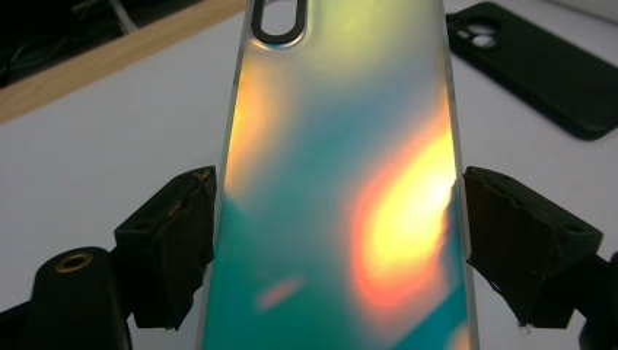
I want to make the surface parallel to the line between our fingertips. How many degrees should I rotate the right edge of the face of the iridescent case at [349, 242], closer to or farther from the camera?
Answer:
turn it 2° farther from the camera
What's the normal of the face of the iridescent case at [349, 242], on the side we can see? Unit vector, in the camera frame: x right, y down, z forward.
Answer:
x=-0.04, y=-0.23, z=-0.97
